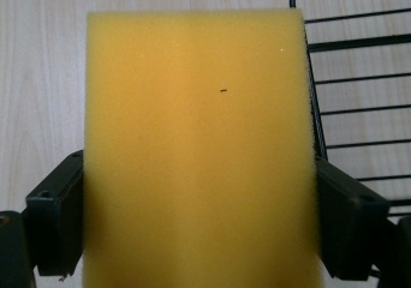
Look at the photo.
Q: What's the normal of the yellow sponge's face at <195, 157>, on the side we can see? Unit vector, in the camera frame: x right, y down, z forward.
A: (0.14, -0.08, -0.99)
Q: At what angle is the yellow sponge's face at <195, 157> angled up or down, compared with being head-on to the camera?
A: up by 2°
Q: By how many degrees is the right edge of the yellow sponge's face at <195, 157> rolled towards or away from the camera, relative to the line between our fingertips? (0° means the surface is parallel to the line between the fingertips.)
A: towards the camera by 1°
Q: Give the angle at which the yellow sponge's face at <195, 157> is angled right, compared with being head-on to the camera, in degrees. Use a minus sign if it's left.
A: 6
